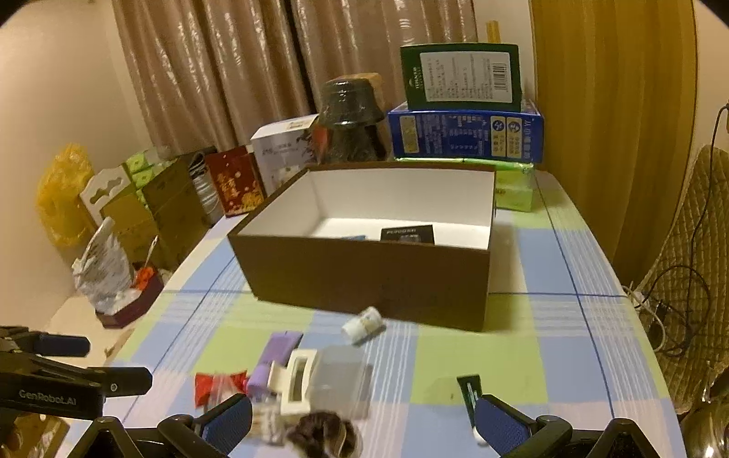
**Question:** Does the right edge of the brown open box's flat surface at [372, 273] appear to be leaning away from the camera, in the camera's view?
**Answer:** Nope.

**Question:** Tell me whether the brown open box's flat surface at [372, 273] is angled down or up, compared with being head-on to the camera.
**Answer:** Down.

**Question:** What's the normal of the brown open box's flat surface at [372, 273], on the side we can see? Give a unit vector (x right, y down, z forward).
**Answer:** [-0.34, 0.53, -0.78]

